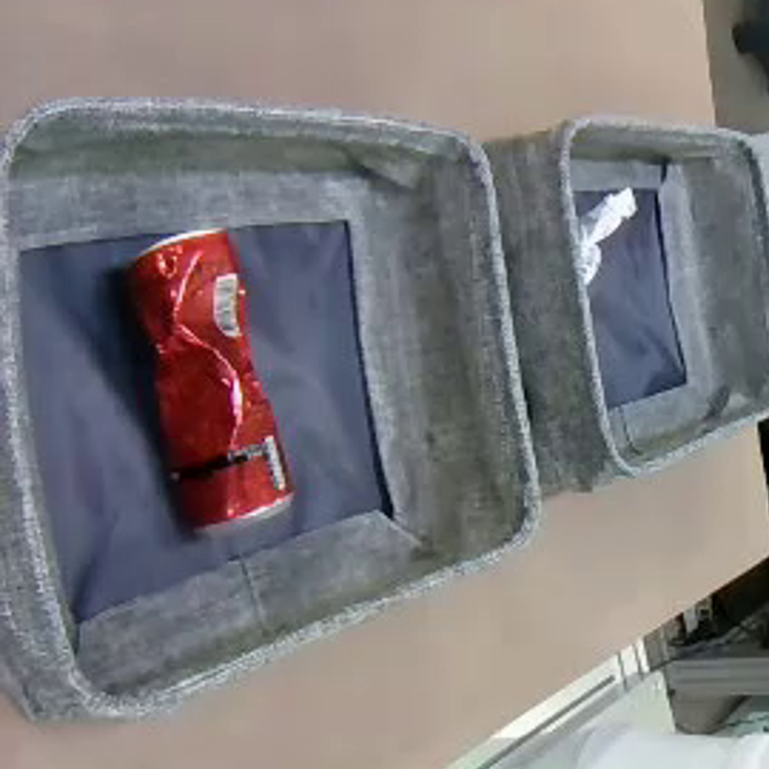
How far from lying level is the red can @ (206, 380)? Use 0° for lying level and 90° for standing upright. 1°
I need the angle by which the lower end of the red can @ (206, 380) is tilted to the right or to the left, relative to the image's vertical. 12° right
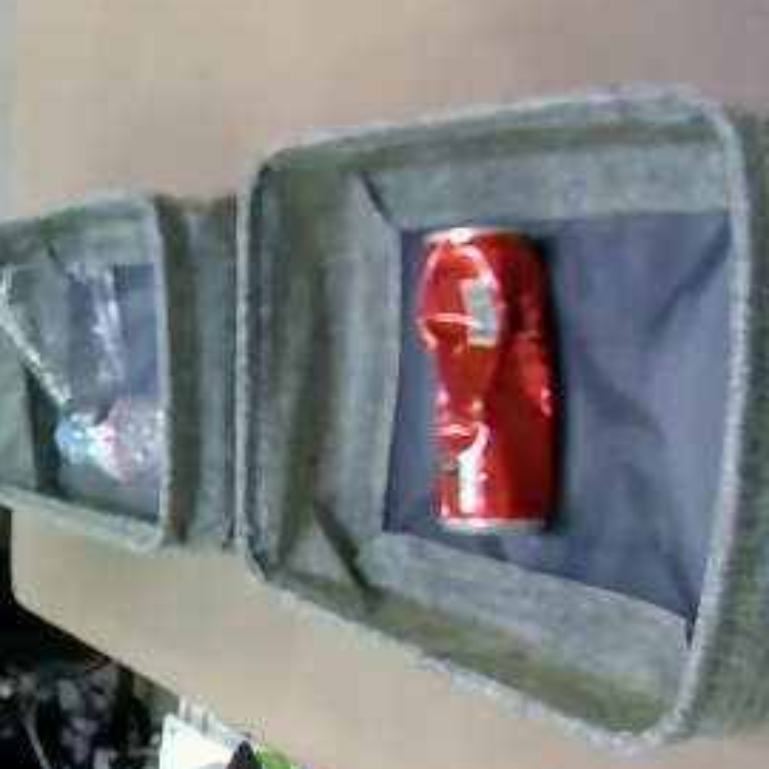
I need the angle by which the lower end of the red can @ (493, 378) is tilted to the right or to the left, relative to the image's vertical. 7° right
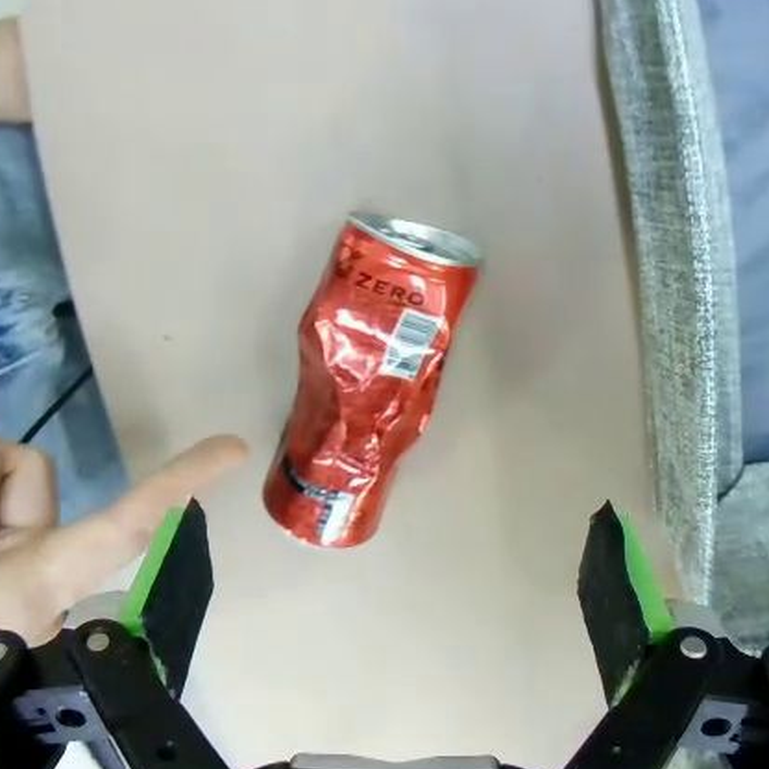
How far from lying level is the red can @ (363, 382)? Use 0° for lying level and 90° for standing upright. 2°
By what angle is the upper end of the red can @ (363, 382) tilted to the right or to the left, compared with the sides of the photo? 15° right
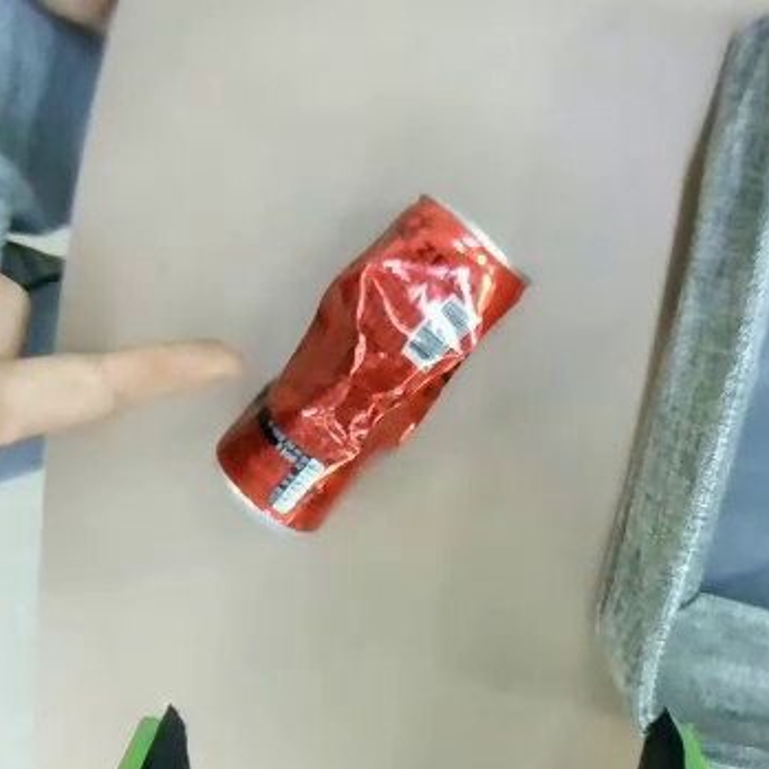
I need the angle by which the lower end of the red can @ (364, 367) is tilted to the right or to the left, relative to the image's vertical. 38° left
